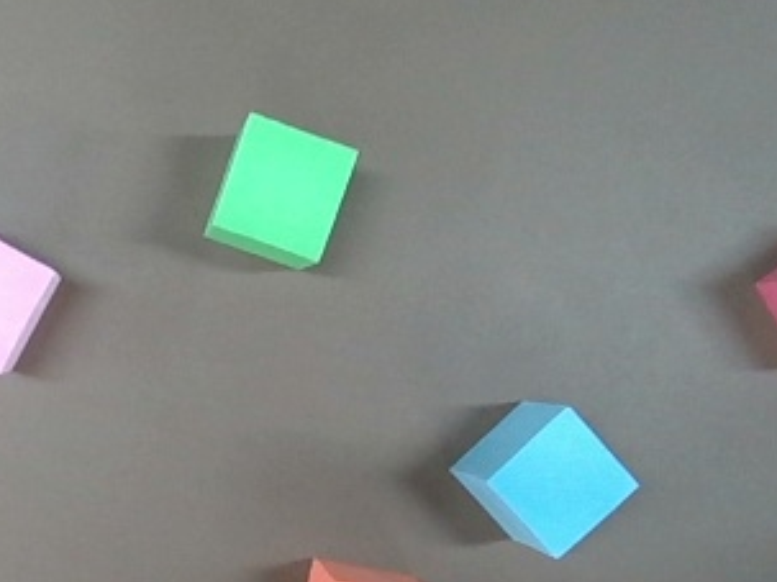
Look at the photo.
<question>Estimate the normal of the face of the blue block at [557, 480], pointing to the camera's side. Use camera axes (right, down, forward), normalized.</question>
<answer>[0.25, -0.07, -0.97]</answer>
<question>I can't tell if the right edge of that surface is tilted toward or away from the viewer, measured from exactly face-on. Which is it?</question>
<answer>Away from the viewer.</answer>
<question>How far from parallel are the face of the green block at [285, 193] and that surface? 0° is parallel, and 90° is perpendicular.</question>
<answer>2 deg.</answer>
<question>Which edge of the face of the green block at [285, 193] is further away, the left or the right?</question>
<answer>The right edge.</answer>
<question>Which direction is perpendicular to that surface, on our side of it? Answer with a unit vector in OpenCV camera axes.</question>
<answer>[0.27, -0.04, -0.96]</answer>
